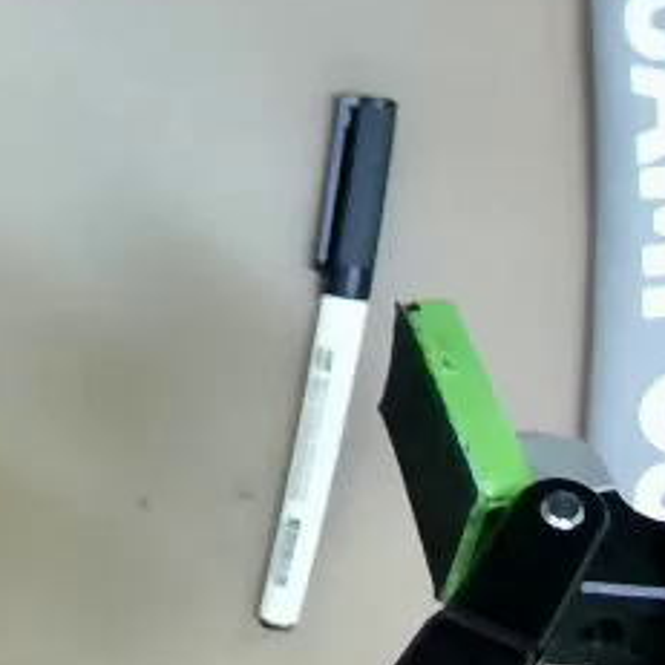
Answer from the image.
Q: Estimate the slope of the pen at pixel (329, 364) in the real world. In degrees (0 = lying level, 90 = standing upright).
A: 3°.
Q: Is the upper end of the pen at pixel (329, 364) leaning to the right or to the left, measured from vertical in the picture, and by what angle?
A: 10° to the right.
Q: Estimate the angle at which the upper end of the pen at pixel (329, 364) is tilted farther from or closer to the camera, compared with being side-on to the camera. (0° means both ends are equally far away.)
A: 11° closer to the camera.
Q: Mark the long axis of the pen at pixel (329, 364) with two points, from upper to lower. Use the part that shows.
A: (368, 96) and (276, 629)
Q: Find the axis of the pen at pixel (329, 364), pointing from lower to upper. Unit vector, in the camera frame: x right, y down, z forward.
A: [0.15, -0.98, -0.14]
